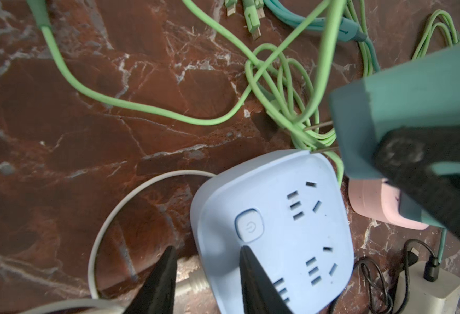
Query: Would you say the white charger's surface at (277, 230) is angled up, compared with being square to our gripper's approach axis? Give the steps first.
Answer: Normal (right, down, forward): (0.44, -0.01, -0.90)
Fingers: (-0.12, -0.45, 0.88)
Result: Yes
